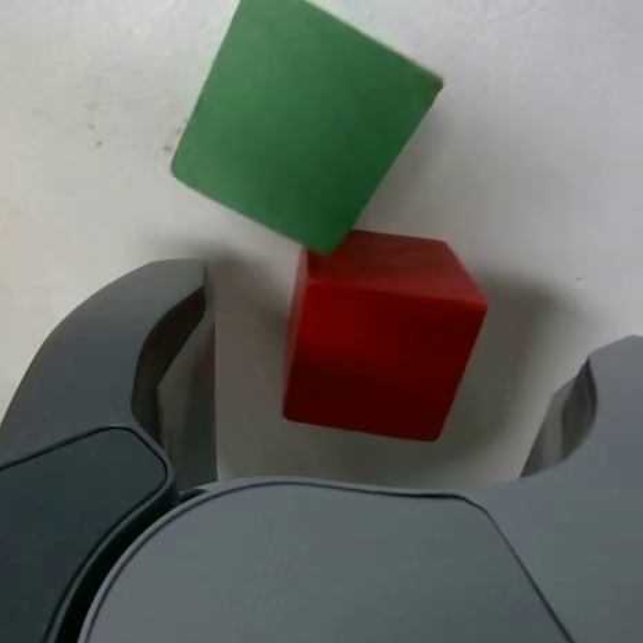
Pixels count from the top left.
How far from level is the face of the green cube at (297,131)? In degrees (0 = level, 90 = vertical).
2°
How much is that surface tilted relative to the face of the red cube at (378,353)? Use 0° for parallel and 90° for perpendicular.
9°
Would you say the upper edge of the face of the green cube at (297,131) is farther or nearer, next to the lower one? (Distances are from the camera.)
nearer
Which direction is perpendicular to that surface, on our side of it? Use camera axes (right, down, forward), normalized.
x=0.04, y=0.50, z=-0.86
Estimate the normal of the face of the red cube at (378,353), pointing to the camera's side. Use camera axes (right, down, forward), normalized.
x=0.09, y=0.37, z=-0.93
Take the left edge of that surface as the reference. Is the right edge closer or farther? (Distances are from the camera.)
farther
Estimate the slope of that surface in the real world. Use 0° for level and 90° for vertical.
9°
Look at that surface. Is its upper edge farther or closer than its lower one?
closer
